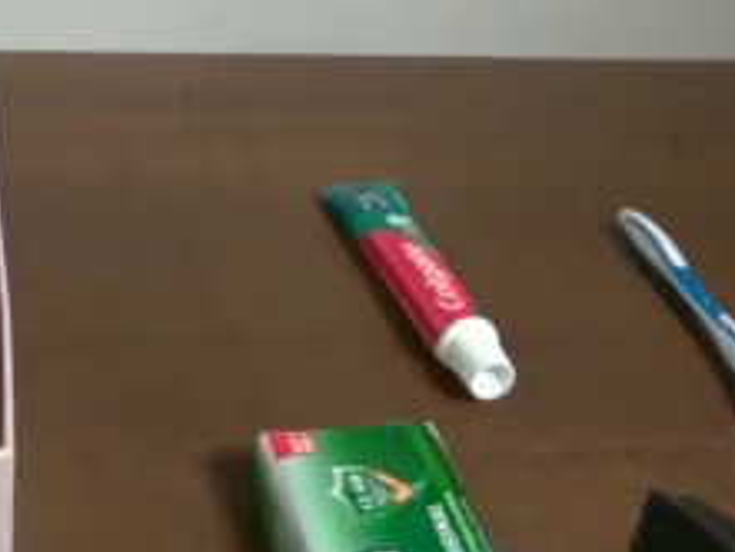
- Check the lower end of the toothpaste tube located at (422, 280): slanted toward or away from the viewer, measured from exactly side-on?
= Toward.
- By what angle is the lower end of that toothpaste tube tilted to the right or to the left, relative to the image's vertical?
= 34° right.
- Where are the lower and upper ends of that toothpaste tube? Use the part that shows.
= (500, 395) and (349, 172)
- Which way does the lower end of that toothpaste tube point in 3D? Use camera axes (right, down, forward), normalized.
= x=0.30, y=0.53, z=-0.79
